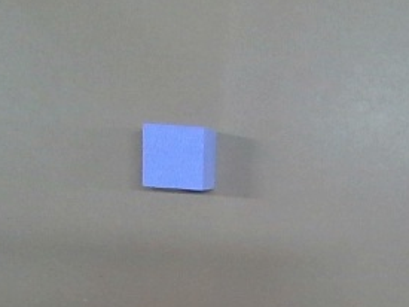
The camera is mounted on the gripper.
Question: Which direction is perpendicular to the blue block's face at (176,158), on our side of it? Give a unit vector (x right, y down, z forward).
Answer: (-0.23, -0.02, -0.97)

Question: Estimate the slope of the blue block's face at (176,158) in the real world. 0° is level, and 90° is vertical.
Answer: 1 deg.

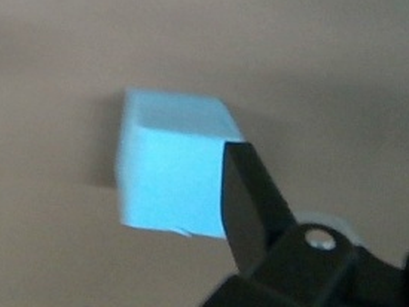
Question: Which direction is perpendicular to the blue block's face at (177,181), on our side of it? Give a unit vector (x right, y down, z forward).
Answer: (0.16, 0.39, -0.91)

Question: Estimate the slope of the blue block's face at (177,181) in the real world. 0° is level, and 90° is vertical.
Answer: 3 deg.

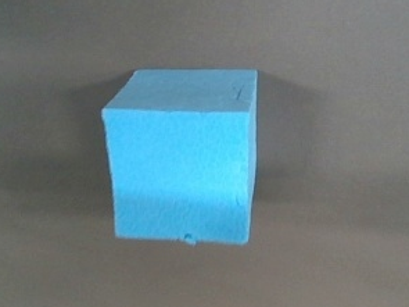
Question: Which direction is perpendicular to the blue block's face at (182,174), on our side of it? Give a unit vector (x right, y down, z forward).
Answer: (-0.13, 0.40, -0.91)

